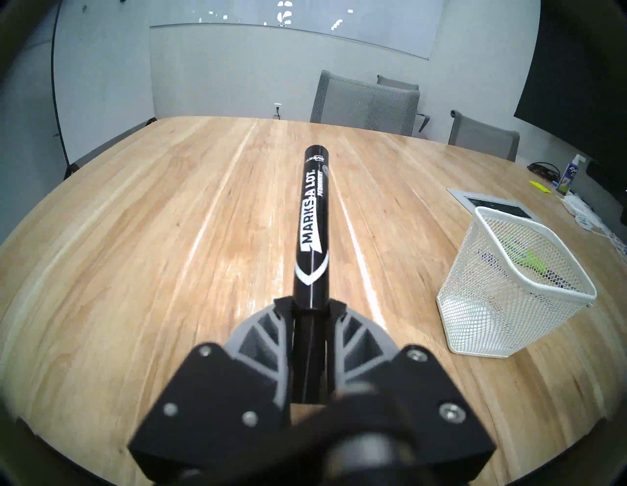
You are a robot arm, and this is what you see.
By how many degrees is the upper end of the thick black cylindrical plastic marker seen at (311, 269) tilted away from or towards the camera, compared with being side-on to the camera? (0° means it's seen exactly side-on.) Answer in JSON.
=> {"direction": "away", "degrees": 34}
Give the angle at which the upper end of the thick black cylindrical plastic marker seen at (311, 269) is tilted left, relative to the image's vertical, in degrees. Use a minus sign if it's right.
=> -2
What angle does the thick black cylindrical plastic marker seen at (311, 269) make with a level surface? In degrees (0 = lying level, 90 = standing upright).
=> 19°.
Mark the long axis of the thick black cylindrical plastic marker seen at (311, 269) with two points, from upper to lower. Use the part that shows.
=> (316, 145) and (307, 403)
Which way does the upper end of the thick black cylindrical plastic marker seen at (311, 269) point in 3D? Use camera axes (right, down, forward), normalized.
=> x=0.03, y=-0.84, z=0.53
